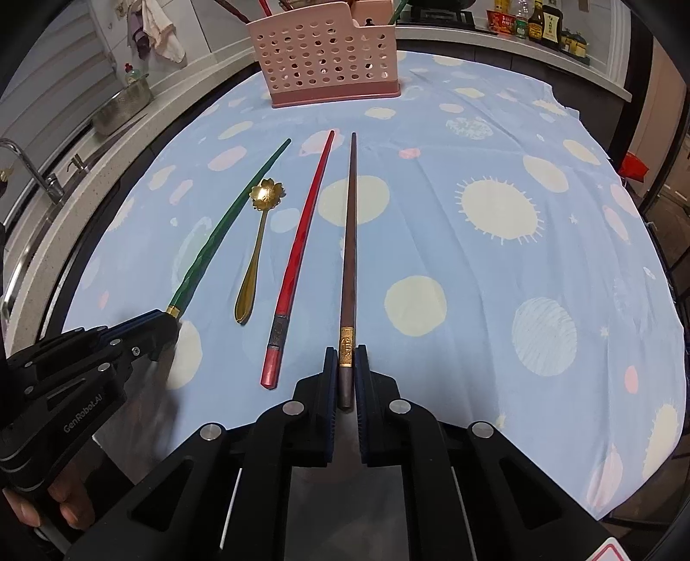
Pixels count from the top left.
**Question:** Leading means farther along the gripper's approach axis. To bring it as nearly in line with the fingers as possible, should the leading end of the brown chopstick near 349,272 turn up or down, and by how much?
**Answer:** turn it down by 45 degrees

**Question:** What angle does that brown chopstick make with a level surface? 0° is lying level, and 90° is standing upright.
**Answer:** 2 degrees

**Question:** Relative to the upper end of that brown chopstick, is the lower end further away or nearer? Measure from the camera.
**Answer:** nearer

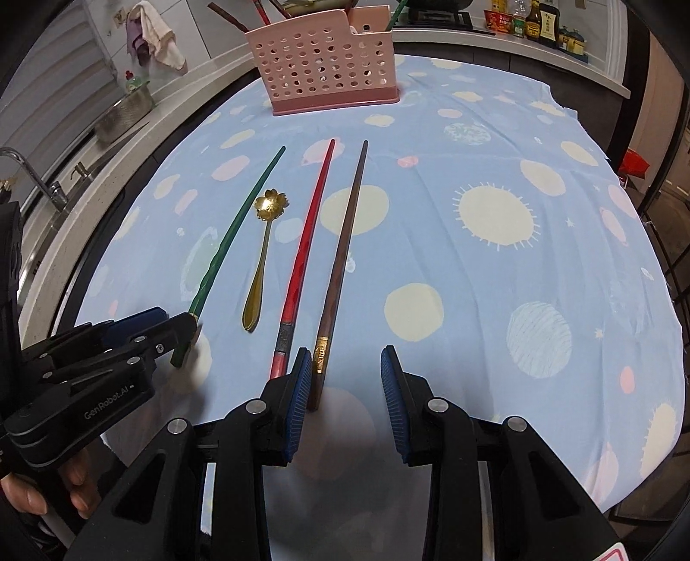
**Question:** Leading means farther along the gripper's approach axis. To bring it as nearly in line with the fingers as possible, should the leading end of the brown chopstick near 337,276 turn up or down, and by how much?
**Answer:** turn it down by 47 degrees

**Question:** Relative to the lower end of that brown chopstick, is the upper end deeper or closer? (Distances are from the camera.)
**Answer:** deeper

